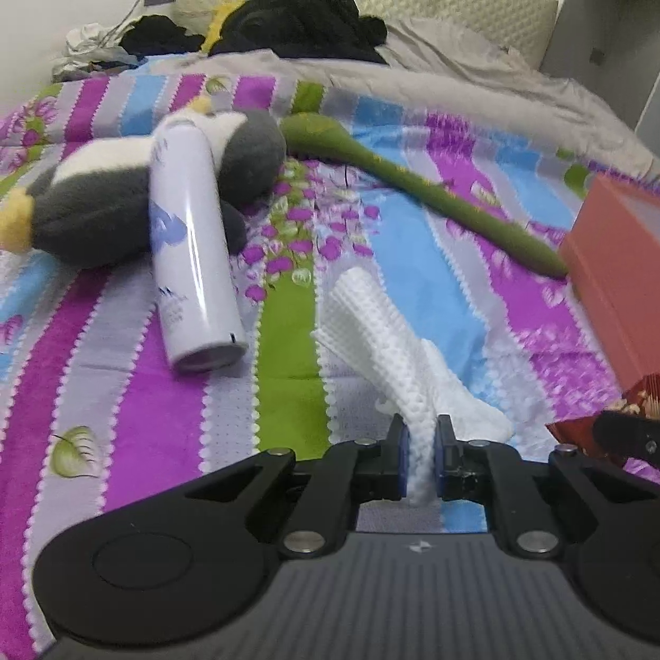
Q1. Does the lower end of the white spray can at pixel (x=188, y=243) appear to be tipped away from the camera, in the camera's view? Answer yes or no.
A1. no

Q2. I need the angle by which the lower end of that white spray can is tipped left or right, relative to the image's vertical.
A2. 9° right

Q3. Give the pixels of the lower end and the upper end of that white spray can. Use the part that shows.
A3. (x=216, y=369) and (x=177, y=115)

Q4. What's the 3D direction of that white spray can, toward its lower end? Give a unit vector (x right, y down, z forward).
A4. x=0.33, y=0.91, z=-0.27

